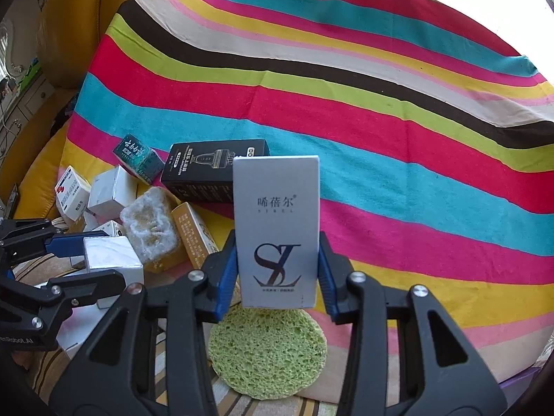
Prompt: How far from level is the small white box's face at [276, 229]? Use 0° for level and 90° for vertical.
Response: 36°.

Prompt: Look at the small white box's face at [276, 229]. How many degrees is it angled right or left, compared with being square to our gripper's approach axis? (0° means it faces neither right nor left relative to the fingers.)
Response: Left by 2°.

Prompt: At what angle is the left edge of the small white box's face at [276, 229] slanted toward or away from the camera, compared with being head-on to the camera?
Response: Away from the camera by 2°.

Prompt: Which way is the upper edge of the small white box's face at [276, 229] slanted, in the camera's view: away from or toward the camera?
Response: Toward the camera.

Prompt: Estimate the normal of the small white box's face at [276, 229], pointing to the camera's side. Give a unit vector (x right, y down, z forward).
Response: [-0.03, 0.20, -0.98]

